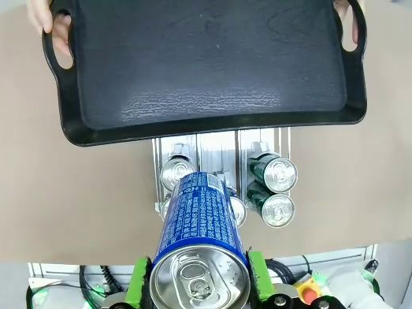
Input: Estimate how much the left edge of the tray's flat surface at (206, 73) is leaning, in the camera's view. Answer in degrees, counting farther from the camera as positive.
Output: -4
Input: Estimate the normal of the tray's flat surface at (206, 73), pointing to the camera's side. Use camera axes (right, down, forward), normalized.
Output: x=0.07, y=0.12, z=-0.99
